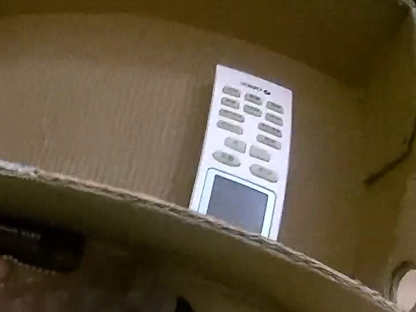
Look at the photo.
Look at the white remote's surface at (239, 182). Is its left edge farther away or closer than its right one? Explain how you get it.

Normal (right, down, forward): x=0.14, y=-0.46, z=-0.88
Result: Closer.

